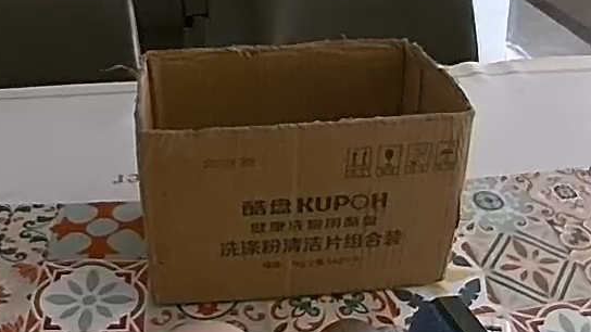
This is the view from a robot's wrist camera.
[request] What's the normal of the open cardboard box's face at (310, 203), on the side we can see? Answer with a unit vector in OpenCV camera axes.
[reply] (0.16, 0.53, -0.83)
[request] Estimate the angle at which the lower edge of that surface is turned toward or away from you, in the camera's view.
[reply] 36° away
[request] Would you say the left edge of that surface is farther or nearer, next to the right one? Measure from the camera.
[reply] nearer
